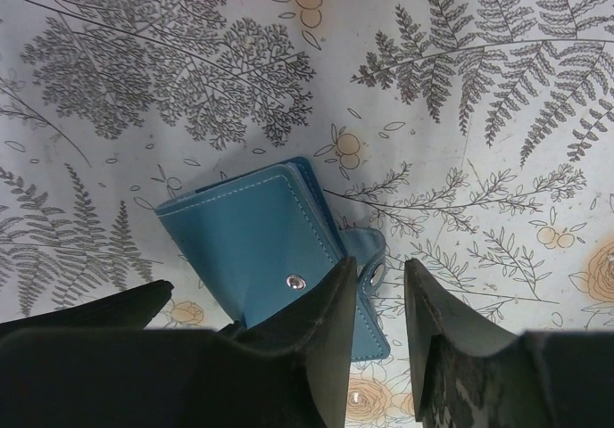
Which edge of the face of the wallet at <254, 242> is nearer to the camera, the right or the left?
Right.

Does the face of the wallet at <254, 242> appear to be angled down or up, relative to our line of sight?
Down.

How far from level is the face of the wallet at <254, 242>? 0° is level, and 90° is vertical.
14 deg.

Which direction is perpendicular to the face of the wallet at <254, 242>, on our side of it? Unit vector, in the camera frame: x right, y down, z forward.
(-0.39, 0.52, -0.76)

